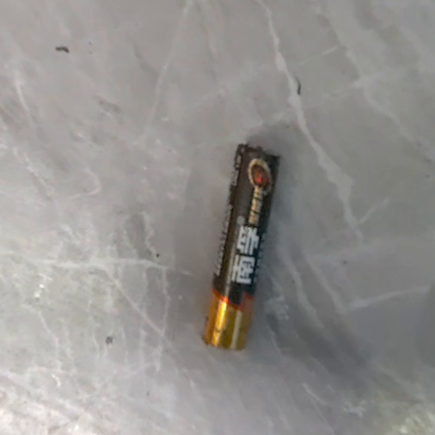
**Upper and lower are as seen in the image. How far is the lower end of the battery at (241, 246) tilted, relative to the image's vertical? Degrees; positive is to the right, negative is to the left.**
-11

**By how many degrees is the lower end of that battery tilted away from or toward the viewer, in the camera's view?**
9 degrees away

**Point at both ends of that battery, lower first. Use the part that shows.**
(221, 348) and (260, 146)

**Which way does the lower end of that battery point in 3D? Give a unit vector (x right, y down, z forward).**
x=-0.20, y=0.97, z=0.11

